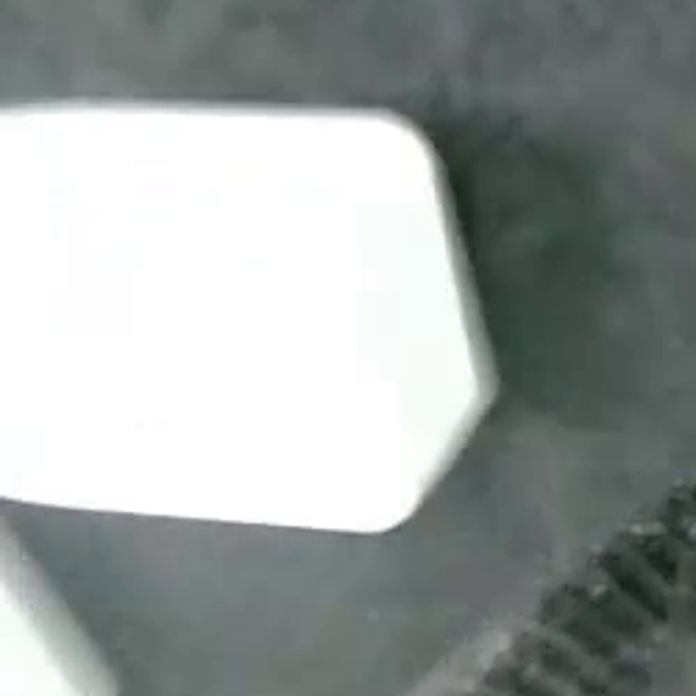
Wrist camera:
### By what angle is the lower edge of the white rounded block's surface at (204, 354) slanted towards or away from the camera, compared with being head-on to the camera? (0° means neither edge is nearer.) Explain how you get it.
Normal (right, down, forward): [-0.36, 0.37, -0.86]
Result: 25° away from the camera

